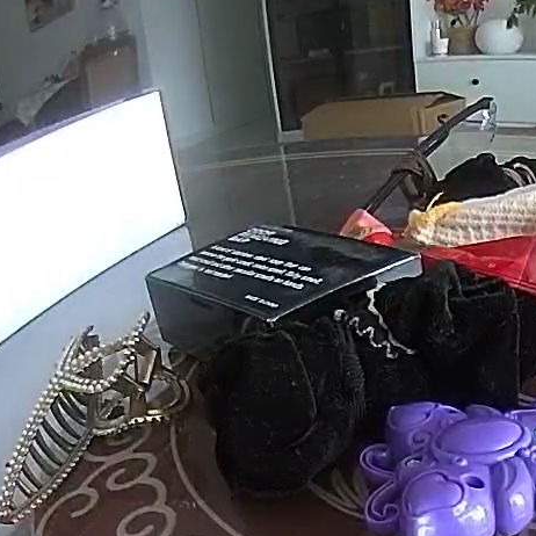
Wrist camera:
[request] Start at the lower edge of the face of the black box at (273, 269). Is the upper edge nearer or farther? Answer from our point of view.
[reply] Farther
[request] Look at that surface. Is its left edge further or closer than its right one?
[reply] Further
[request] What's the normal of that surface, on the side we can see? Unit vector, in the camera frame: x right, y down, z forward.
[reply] [-0.25, -0.92, -0.32]
